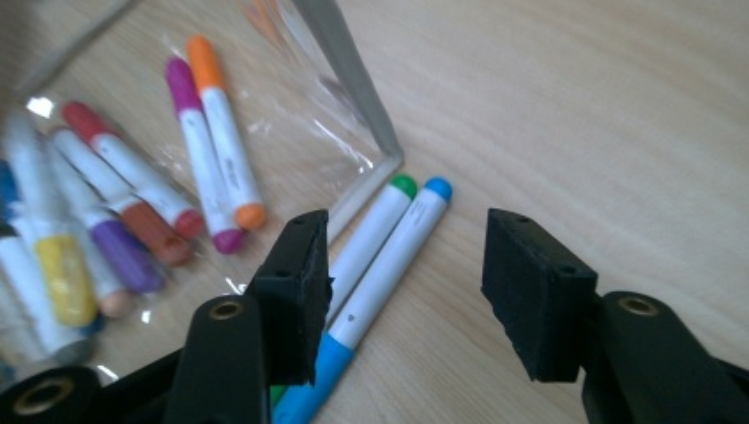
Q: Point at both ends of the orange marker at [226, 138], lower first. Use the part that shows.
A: [253, 228] and [196, 35]
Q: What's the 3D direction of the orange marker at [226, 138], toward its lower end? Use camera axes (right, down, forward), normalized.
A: [0.37, 0.87, -0.33]
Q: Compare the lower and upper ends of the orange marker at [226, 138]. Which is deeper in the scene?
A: upper
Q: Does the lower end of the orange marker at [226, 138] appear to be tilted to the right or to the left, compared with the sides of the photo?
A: right
